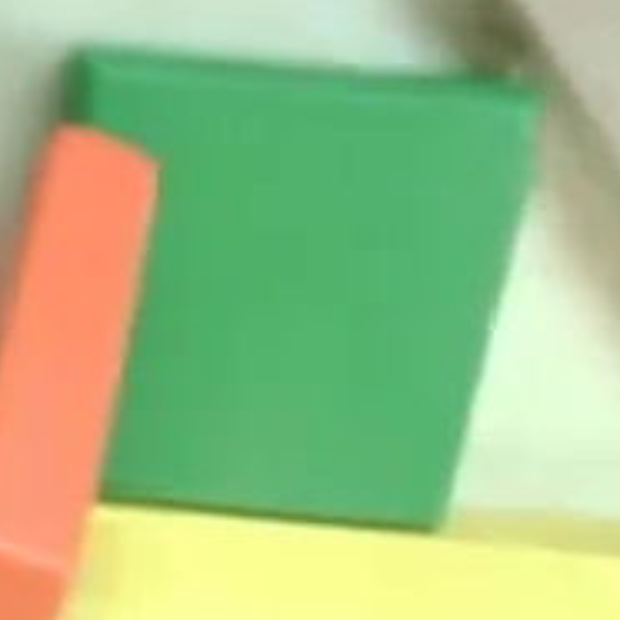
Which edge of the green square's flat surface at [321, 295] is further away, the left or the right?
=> The right edge.
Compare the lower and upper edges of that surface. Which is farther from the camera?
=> The lower edge.
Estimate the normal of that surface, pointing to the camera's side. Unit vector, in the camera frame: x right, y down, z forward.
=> [0.23, 0.26, -0.94]
